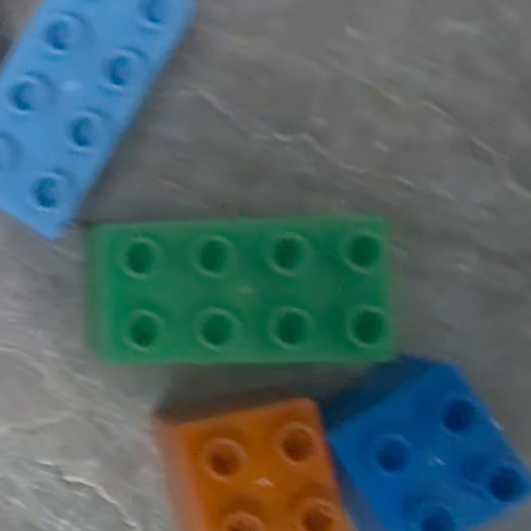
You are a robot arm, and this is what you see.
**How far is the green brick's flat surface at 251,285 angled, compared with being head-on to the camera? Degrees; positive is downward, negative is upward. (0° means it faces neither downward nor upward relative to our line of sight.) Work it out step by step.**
Normal (right, down, forward): x=0.36, y=0.00, z=-0.93
Result: 1

